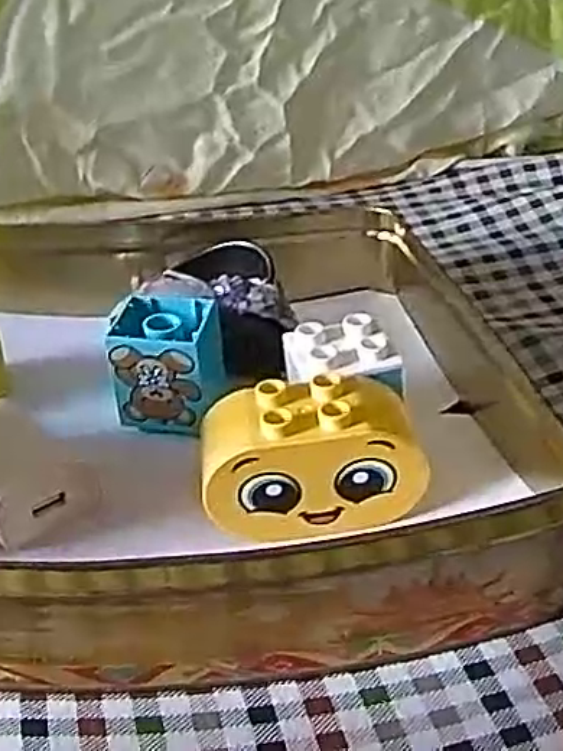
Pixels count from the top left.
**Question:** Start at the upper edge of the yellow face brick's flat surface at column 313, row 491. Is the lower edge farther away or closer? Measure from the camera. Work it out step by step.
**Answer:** Normal (right, down, forward): [0.08, 0.53, -0.84]
Result: Farther away.

